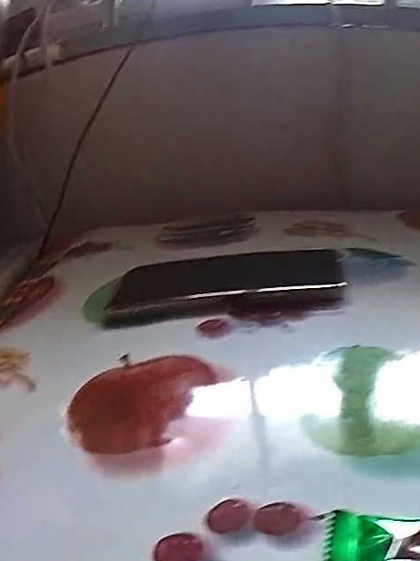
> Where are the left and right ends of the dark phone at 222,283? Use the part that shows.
101,305 and 345,271
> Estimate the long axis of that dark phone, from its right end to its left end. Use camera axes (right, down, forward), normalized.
[-0.99, 0.11, 0.09]
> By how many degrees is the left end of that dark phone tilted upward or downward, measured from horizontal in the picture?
downward by 8°
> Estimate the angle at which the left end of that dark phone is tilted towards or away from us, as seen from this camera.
away from us by 4°
